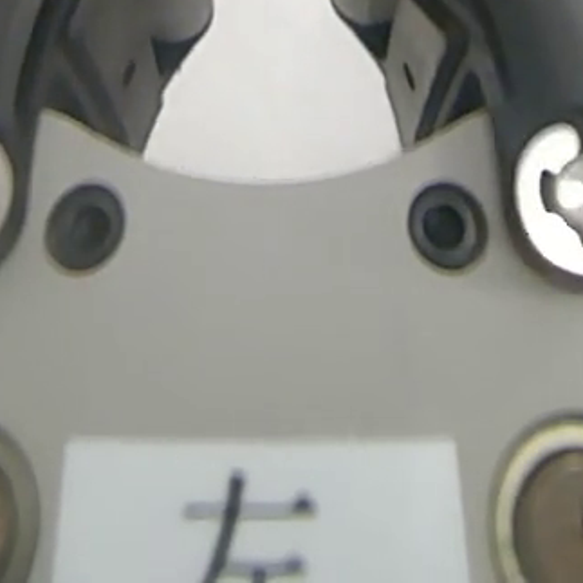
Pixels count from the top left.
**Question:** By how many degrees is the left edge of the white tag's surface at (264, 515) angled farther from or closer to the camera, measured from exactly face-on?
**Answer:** 1 deg farther

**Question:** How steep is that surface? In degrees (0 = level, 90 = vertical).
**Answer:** 56 deg

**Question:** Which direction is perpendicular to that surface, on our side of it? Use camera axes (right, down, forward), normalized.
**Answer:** [0.01, -0.04, -1.00]

